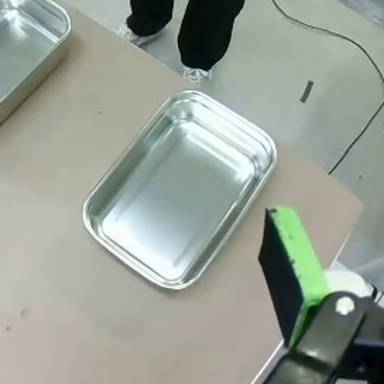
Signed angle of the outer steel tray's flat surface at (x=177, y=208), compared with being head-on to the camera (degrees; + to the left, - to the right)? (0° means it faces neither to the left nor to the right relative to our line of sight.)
-6

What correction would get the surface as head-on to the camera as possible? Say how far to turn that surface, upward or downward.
turn it 15 degrees down

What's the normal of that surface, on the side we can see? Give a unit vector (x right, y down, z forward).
[0.13, -0.28, -0.95]

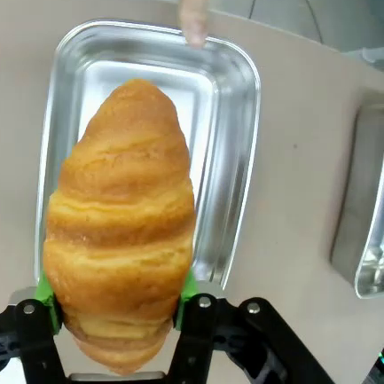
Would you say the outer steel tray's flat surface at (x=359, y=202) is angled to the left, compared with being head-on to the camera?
yes

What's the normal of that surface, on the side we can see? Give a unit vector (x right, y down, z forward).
[-0.98, -0.10, -0.15]

